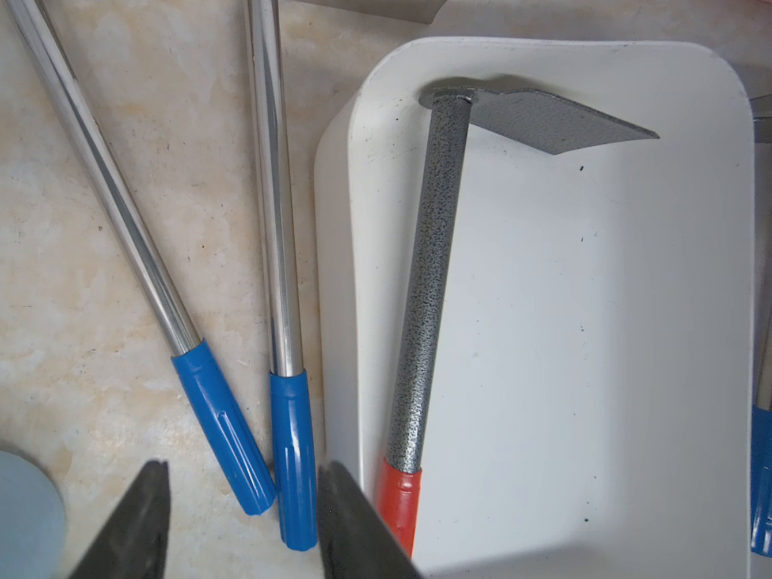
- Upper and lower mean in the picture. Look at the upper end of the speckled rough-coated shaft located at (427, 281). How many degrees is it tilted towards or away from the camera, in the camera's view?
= 7 deg towards the camera.
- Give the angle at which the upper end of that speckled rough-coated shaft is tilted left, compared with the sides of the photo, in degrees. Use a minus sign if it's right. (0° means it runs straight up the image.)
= -8
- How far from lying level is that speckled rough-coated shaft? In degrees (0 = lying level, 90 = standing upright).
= 4 deg.
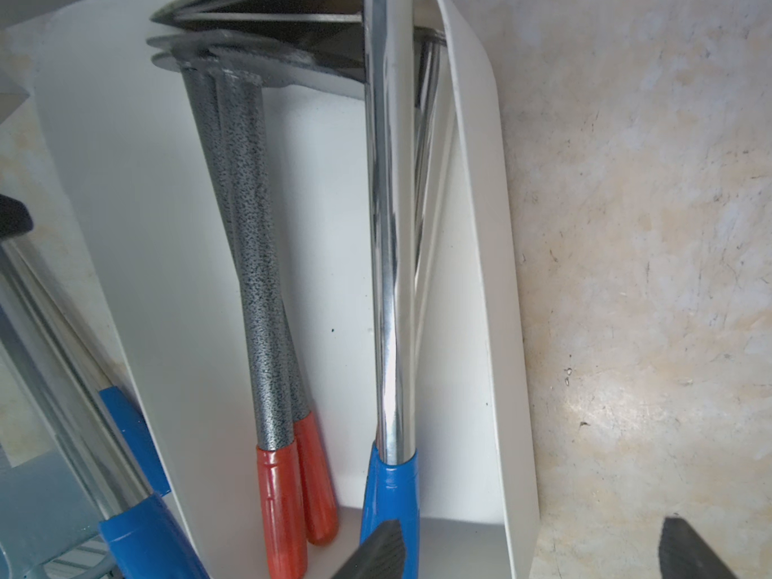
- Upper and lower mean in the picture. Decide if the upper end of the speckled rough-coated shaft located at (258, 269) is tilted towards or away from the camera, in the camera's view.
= Towards the camera.
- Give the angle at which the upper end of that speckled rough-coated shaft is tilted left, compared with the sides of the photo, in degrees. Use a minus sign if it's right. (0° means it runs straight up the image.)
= 7
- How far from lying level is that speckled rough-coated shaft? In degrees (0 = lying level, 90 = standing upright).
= 3 deg.
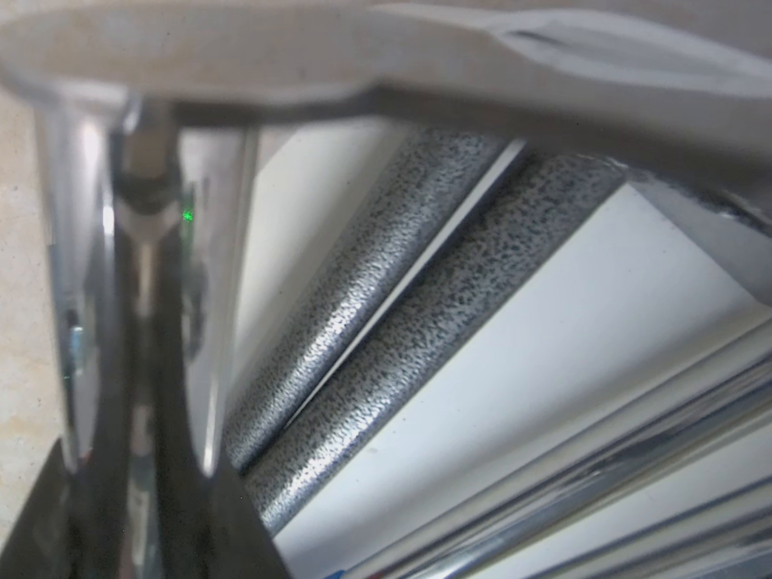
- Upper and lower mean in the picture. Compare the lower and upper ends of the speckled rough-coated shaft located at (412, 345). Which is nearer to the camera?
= The upper end.
